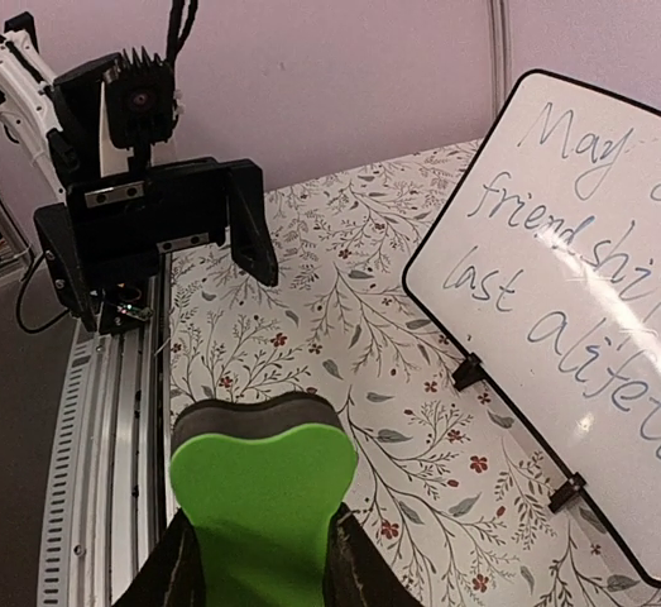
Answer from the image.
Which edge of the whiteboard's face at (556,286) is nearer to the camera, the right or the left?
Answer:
the right edge
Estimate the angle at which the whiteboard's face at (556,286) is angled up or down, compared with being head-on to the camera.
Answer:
16° up
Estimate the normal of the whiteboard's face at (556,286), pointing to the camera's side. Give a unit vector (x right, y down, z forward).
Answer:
x=-0.74, y=-0.22, z=-0.63
